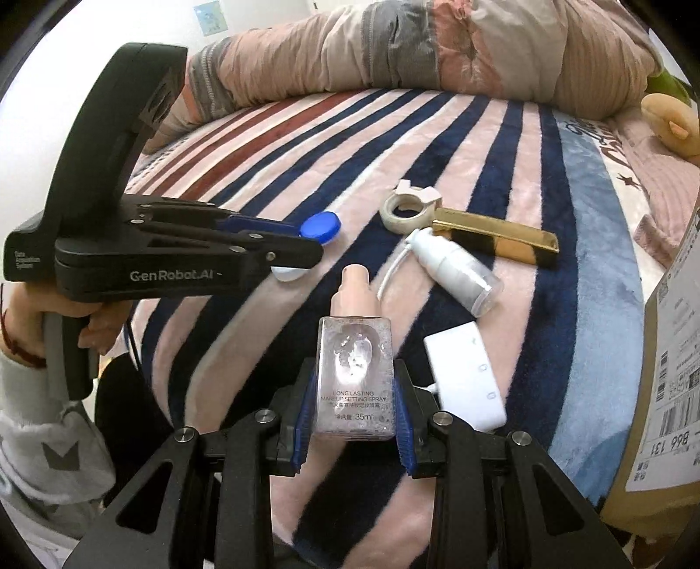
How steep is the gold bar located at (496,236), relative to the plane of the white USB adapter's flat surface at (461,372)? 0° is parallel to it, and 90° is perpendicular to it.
10 degrees.
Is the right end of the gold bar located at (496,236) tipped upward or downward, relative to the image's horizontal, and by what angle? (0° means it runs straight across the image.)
16 degrees down.
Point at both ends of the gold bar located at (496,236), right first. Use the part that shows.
(557,256) and (432,220)
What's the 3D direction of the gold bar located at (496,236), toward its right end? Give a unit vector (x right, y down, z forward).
[0.89, 0.26, -0.38]
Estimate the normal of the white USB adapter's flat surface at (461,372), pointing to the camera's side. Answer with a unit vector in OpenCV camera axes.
[-0.32, -0.60, -0.73]
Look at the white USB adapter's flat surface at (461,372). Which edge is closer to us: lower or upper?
Lower.
